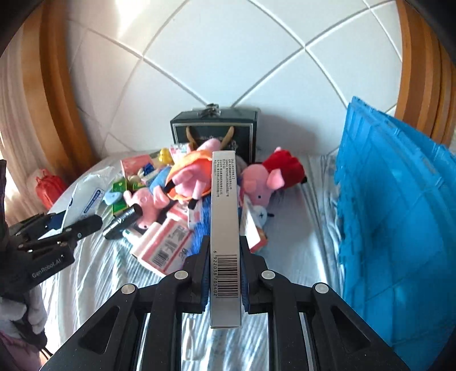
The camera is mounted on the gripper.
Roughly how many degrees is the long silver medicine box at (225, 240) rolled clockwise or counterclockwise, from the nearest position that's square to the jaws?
0 degrees
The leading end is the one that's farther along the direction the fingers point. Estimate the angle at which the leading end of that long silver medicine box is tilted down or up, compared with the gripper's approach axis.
47 degrees up
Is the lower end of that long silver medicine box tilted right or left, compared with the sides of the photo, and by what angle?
0 degrees
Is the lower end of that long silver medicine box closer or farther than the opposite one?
Closer
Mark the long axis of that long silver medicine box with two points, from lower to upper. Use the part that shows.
(225, 328) and (224, 150)
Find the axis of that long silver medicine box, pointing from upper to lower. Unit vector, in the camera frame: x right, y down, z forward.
x=0.01, y=0.86, z=-0.52
